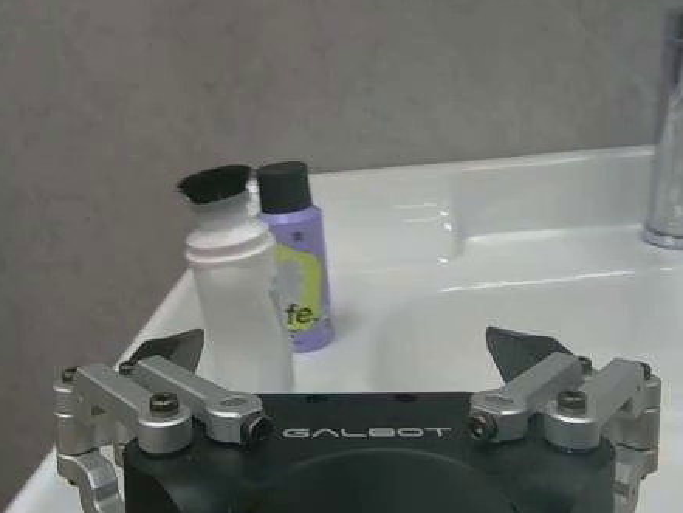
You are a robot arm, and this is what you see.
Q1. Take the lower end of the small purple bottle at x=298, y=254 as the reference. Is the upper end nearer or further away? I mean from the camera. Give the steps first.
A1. Ends: upper x=283, y=162; lower x=314, y=349
Axis, lower to upper (right, down, forward): (-0.14, -0.94, -0.31)
Result: nearer

